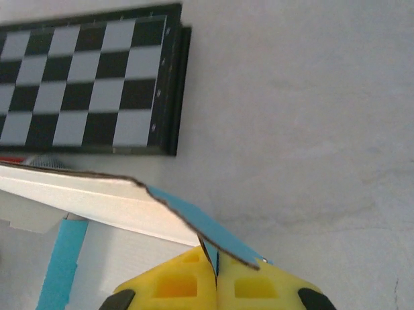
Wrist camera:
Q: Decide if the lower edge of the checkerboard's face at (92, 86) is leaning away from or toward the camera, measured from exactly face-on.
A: Toward.
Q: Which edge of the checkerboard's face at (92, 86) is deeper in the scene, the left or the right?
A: Left.
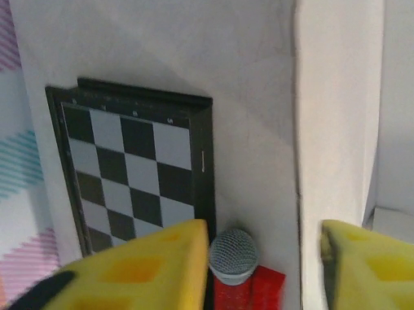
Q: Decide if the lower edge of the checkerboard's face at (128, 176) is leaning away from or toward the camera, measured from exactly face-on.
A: Away.
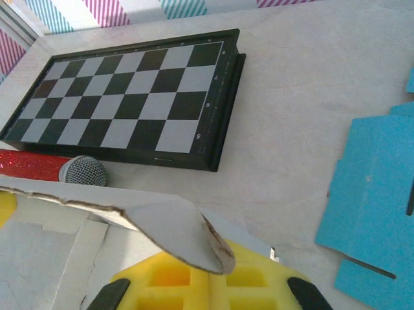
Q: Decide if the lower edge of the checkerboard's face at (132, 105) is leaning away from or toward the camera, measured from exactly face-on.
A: Toward.
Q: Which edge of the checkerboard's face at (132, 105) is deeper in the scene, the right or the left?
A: Left.
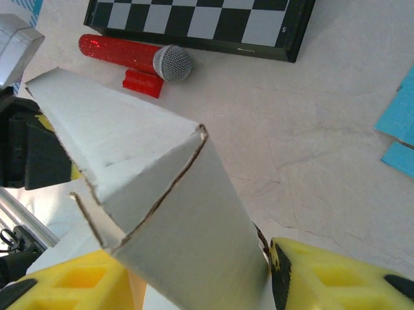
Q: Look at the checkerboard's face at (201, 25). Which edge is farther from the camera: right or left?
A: Left.
